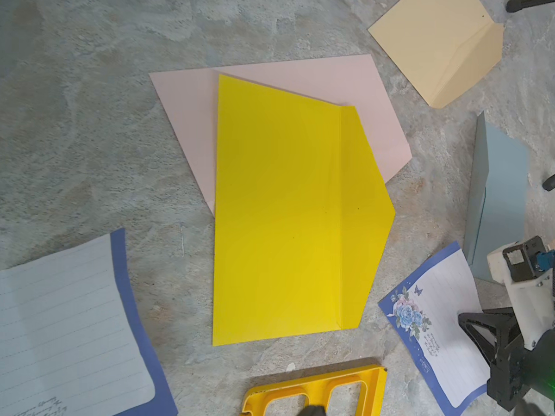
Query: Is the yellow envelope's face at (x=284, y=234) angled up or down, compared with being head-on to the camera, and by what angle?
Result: 8° up
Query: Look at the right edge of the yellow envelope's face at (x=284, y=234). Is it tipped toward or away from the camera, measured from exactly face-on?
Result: away
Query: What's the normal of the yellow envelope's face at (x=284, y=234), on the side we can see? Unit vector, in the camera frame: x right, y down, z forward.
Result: (0.15, -0.20, -0.97)
